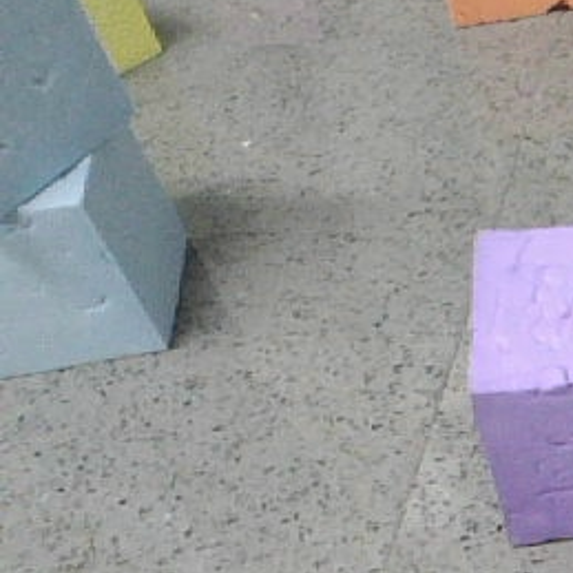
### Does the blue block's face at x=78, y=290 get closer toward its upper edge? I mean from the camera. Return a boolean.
True

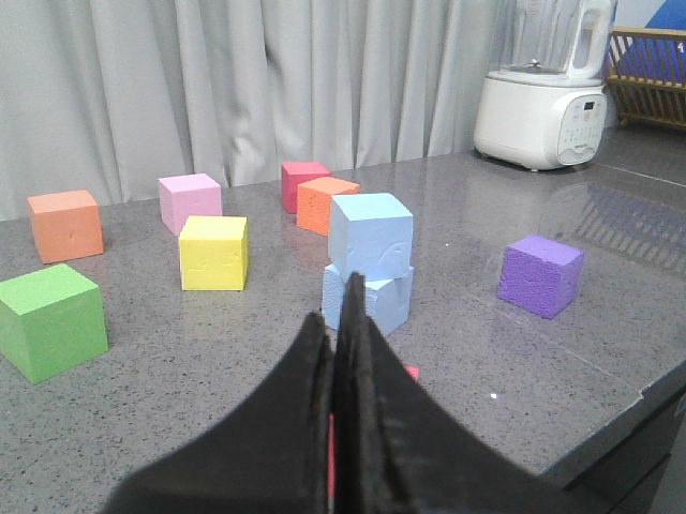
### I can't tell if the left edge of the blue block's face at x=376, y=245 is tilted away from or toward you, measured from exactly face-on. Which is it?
Toward

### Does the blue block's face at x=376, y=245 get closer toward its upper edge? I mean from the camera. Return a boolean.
True

